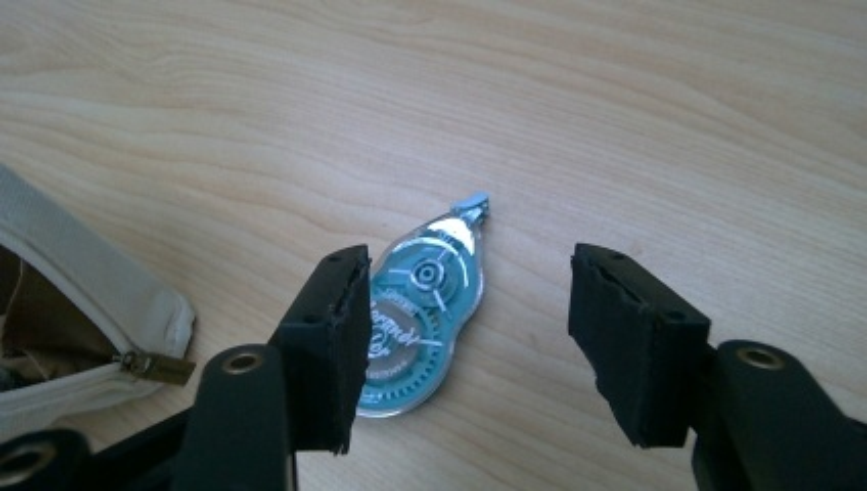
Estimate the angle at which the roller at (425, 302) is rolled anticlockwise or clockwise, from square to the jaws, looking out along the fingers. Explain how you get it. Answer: Ends: upper (468, 188); lower (379, 423)
Axis, lower to upper (right, down, forward): (0.35, -0.89, 0.28)
Fingers: (-0.01, -0.31, 0.95)
Result: 24 deg clockwise
